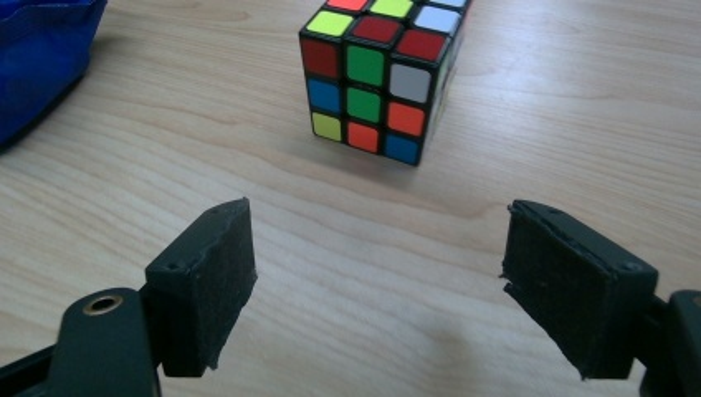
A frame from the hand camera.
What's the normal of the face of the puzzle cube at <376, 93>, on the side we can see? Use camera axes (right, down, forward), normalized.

x=-0.39, y=0.76, z=-0.52

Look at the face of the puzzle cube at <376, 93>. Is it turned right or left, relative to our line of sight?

left

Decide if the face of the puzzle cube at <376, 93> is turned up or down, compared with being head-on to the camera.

down

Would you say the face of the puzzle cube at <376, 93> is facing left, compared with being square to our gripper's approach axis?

yes

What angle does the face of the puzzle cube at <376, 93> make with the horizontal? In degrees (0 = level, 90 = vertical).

89 degrees

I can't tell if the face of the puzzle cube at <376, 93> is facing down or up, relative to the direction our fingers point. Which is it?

down

